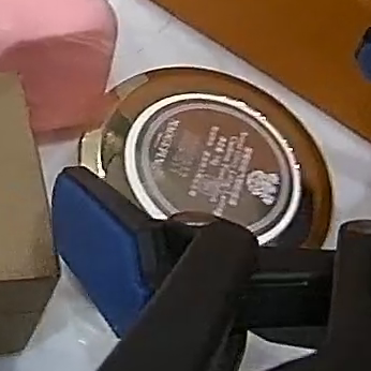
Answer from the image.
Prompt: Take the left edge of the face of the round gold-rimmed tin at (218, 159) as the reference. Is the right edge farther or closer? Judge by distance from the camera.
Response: Farther

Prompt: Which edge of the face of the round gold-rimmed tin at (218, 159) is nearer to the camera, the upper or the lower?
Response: The lower edge

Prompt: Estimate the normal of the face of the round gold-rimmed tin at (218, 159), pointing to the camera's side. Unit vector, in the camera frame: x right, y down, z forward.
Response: [0.31, -0.55, -0.77]

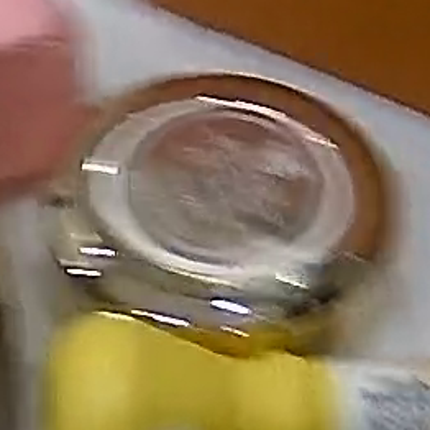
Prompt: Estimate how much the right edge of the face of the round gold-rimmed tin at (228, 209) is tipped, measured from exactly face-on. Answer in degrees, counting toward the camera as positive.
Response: -8

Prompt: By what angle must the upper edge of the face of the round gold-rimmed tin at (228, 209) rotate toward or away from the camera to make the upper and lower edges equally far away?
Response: Turn it 42° toward the camera

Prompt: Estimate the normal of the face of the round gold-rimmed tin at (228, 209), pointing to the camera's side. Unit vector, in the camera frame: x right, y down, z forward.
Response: [0.09, -0.67, -0.74]

